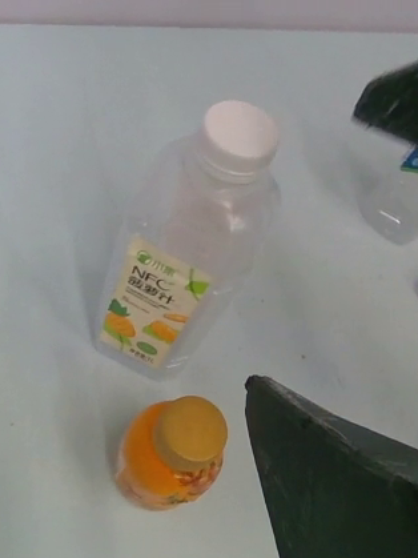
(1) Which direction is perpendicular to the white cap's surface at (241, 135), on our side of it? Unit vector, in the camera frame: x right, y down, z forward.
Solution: (0.32, -0.45, -0.83)
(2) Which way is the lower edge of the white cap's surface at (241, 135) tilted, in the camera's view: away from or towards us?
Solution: towards us
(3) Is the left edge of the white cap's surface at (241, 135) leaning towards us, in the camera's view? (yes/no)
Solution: yes
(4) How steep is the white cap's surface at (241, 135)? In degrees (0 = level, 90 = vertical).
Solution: 4 degrees
